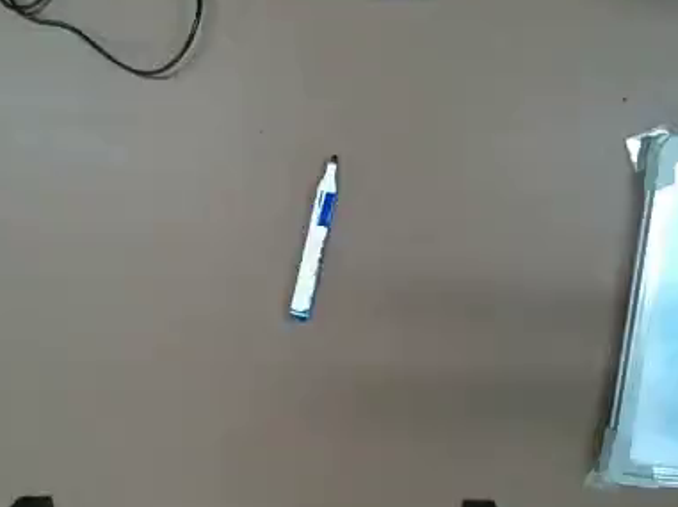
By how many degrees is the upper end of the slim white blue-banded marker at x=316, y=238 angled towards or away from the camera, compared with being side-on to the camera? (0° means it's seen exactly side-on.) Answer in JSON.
{"direction": "towards", "degrees": 2}
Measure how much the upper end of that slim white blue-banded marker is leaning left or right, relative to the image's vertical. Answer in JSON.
{"direction": "right", "degrees": 13}
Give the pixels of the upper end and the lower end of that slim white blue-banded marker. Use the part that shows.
x=335, y=155 and x=297, y=319
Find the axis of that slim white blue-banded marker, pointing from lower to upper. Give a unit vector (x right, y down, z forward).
[0.23, -0.97, -0.05]
